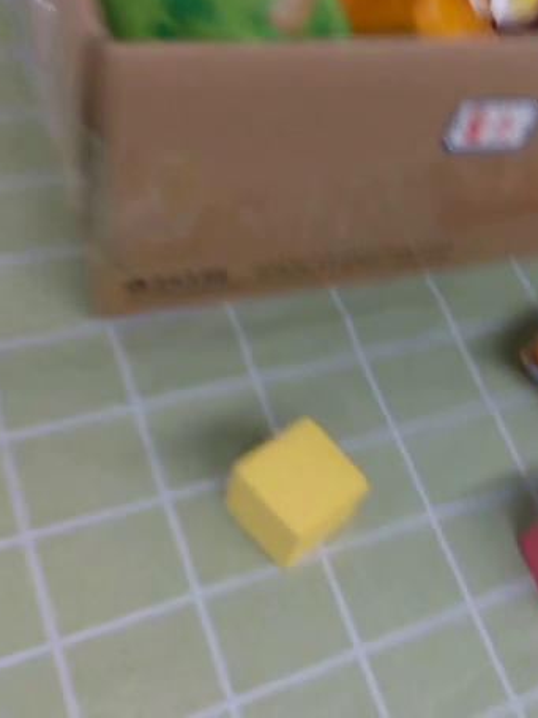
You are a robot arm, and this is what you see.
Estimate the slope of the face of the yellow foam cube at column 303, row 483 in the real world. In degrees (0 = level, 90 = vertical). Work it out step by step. Normal (right, down, forward): (0.12, -0.52, -0.84)
Up: (0.13, -0.54, -0.83)
Result: 2°
